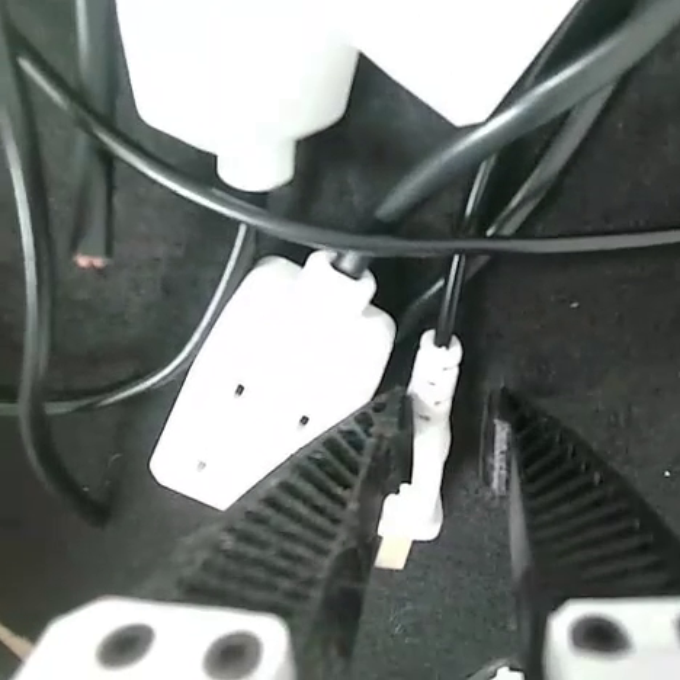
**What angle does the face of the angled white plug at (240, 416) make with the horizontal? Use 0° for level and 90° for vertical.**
9°.

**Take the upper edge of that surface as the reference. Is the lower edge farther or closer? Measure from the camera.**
Farther.

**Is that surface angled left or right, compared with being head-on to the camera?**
Left.

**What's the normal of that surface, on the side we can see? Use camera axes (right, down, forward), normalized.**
[-0.22, 0.38, -0.90]

